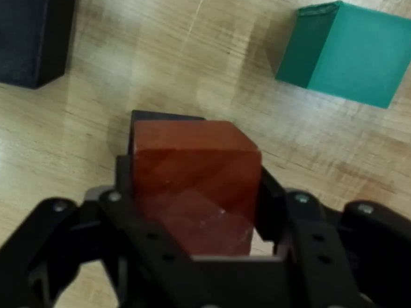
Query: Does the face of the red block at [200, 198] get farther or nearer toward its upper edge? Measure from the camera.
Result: nearer
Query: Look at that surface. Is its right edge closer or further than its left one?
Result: further
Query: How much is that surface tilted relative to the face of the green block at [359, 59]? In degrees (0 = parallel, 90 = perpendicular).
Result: 9 degrees
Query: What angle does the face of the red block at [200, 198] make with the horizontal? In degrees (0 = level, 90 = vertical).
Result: 6 degrees
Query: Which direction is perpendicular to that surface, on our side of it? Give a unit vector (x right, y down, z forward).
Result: [0.23, 0.25, -0.94]
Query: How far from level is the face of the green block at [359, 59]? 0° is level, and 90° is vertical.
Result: 3 degrees
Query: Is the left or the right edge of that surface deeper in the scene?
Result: the right edge
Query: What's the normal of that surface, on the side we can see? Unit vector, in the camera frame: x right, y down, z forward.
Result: [0.14, 0.37, -0.92]
